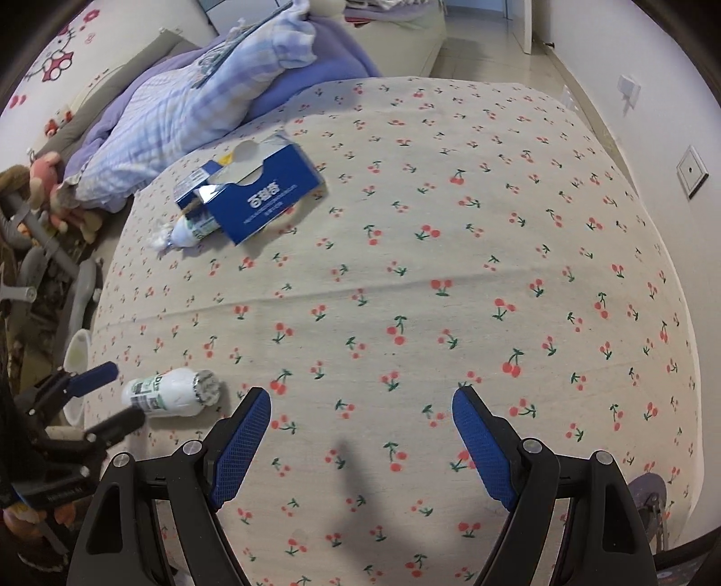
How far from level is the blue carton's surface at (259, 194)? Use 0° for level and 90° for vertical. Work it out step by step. Normal (right, down, forward): [0.40, 0.17, -0.90]
Up: [-0.23, -0.40, -0.89]
Result: 50°
